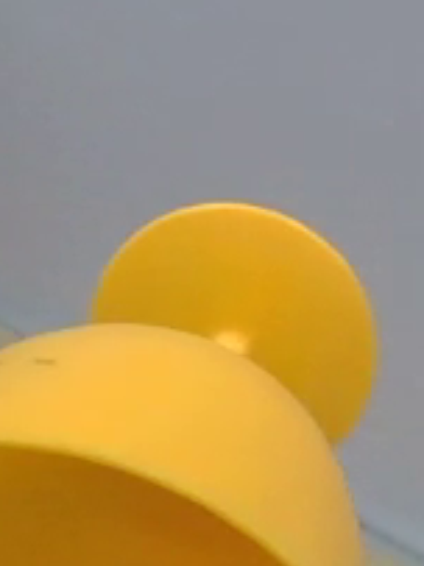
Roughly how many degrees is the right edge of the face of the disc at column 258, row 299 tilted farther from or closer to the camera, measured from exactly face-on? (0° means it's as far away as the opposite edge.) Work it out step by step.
Normal (right, down, forward): (0.02, 0.16, -0.99)
Result: 4° farther
